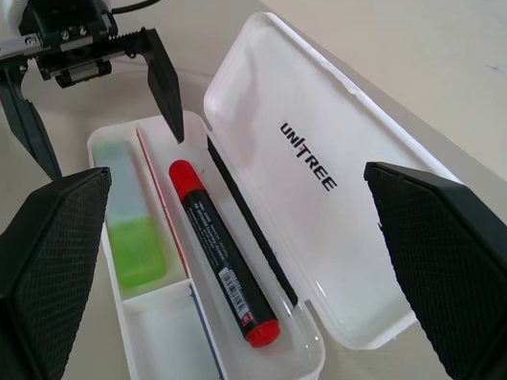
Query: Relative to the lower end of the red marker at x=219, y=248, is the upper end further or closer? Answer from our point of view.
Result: further
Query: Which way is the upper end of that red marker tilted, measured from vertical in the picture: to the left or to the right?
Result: left
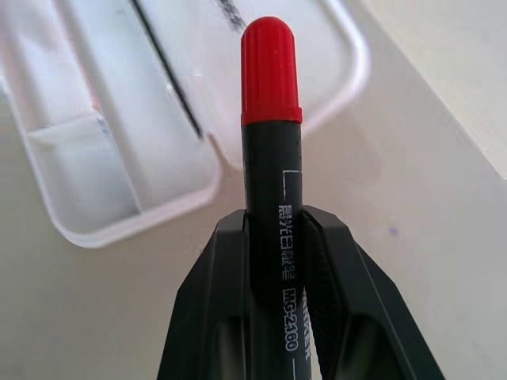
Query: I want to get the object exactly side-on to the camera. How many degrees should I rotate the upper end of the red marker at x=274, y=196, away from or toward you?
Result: turn it toward me by 6 degrees
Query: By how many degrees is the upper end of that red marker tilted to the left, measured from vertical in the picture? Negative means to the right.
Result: 2
